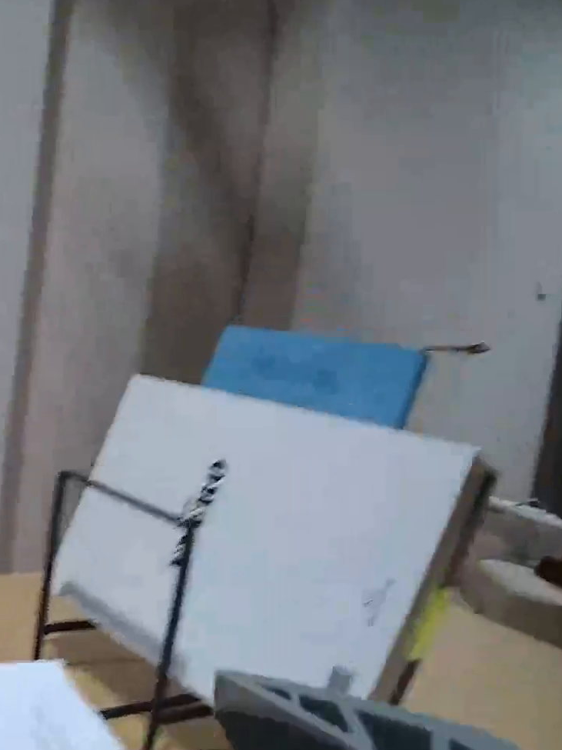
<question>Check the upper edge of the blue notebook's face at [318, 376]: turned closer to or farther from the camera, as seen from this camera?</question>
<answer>Farther</answer>
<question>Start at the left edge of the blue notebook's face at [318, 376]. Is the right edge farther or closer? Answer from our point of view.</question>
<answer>Closer</answer>
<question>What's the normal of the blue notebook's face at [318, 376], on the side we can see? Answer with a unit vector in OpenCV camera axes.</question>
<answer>x=-0.52, y=-0.43, z=-0.74</answer>
